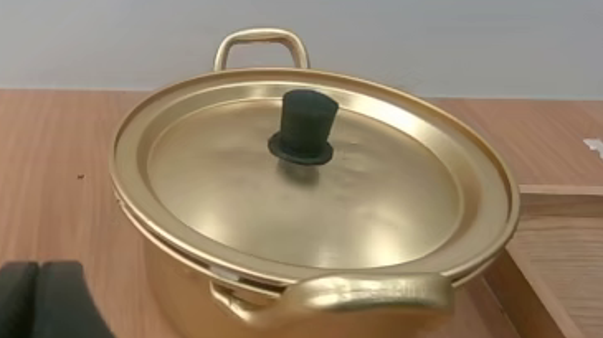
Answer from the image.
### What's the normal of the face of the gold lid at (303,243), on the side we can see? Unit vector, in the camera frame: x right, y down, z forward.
(0.12, -0.83, -0.54)

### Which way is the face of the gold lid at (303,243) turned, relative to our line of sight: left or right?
Right

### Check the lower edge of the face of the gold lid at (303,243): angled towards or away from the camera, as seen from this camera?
Towards

